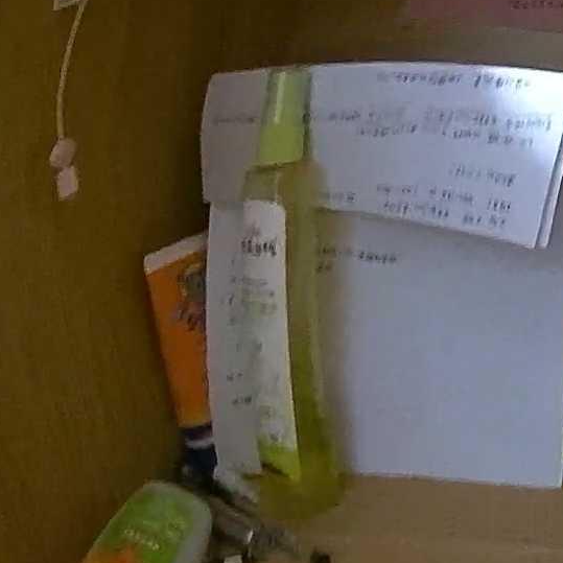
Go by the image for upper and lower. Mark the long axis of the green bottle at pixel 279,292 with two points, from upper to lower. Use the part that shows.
291,69 and 305,515
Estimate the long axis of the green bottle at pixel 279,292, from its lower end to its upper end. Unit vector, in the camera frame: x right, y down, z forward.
[-0.08, -0.98, -0.19]
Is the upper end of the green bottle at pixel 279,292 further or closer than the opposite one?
closer
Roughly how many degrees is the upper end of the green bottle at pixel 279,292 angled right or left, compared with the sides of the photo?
left by 2 degrees
